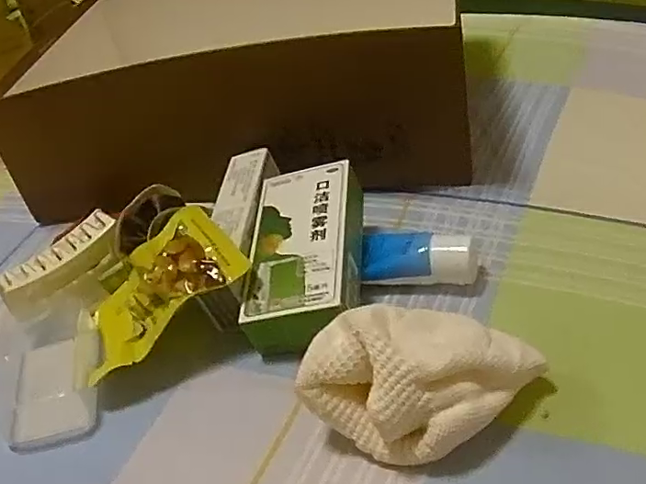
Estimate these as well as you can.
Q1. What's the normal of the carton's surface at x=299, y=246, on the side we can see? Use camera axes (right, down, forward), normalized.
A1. (-0.33, -0.68, -0.66)

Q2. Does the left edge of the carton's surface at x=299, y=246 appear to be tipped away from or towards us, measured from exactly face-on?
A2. away from us

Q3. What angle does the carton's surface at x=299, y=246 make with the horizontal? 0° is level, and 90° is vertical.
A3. 11°

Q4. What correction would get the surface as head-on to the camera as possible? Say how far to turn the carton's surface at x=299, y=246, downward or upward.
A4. turn it 46° downward

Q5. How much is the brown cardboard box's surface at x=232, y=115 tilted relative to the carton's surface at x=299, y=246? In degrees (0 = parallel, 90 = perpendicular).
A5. 84°

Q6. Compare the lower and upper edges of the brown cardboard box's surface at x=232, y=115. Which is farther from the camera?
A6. the lower edge

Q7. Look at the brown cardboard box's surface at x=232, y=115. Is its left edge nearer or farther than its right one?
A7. farther

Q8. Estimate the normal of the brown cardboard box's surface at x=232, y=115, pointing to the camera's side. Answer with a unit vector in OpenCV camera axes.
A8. (-0.13, 0.64, -0.76)

